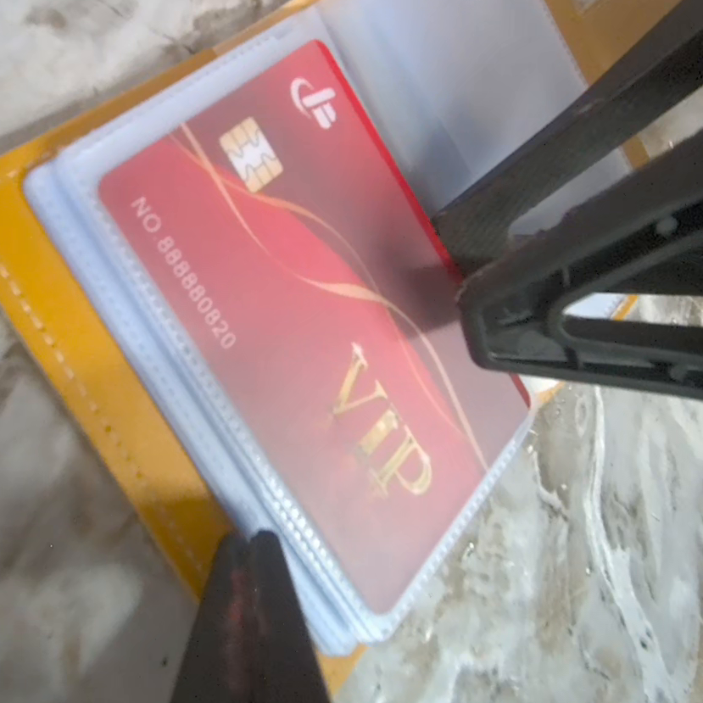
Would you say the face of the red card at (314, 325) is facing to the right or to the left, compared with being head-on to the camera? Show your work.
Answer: Normal (right, down, forward): x=0.59, y=-0.01, z=-0.81
Result: Right.
